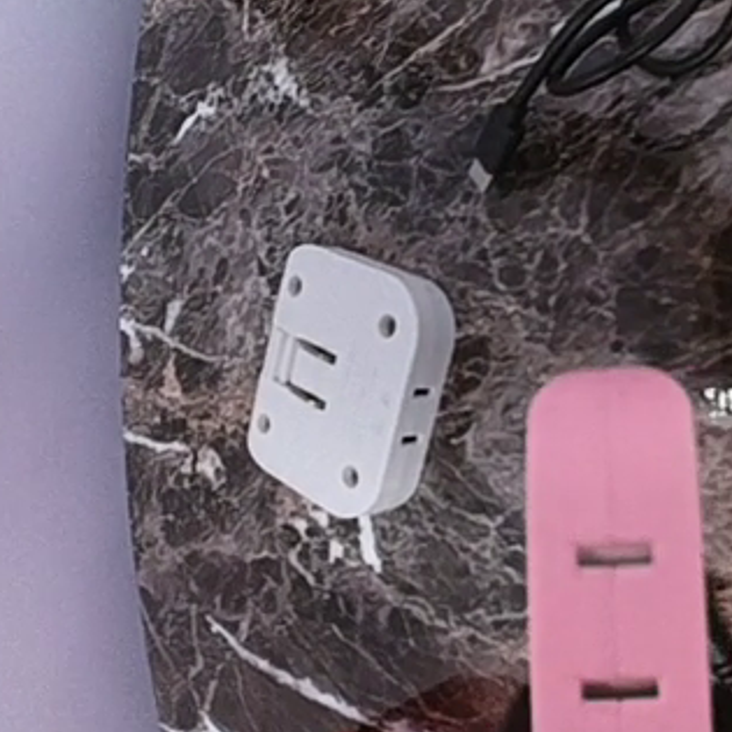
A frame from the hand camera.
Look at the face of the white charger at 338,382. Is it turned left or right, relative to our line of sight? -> left
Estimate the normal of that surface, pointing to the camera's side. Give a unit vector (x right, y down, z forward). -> [-0.68, 0.00, -0.73]
